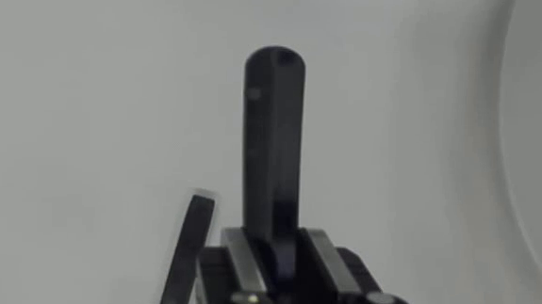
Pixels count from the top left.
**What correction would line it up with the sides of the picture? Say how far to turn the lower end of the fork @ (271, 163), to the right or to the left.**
0°

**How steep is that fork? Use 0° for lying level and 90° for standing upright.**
3°

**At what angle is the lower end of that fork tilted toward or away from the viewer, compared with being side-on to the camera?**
away by 2°

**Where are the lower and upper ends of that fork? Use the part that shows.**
(272, 277) and (271, 46)

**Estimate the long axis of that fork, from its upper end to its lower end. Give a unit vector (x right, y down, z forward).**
x=0.01, y=1.00, z=0.01

